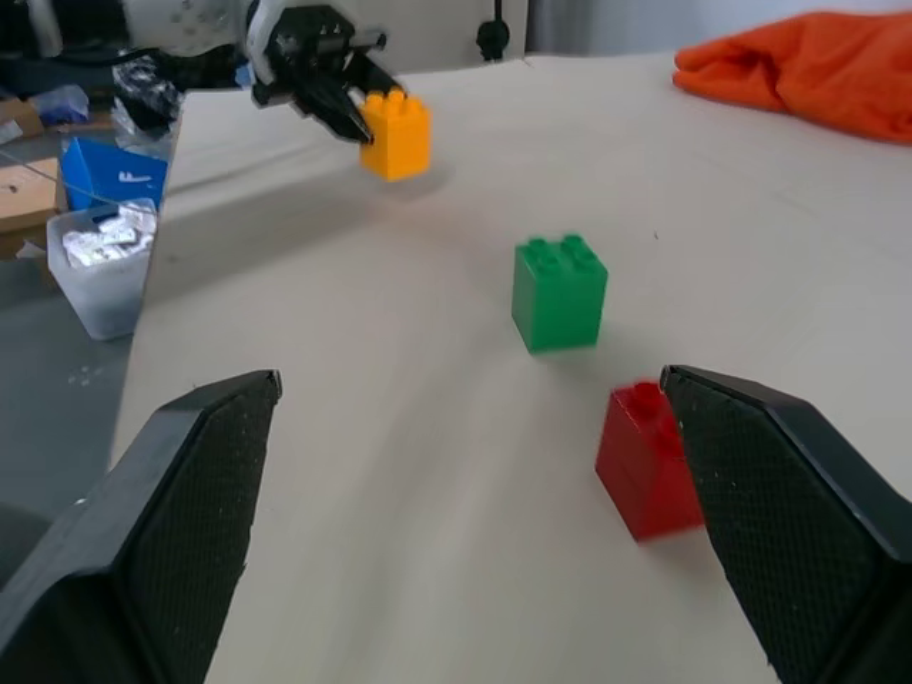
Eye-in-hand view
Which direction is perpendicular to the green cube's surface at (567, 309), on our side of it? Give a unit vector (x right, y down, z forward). x=0.17, y=0.58, z=-0.79
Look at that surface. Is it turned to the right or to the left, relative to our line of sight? right
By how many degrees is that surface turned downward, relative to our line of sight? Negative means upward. 35
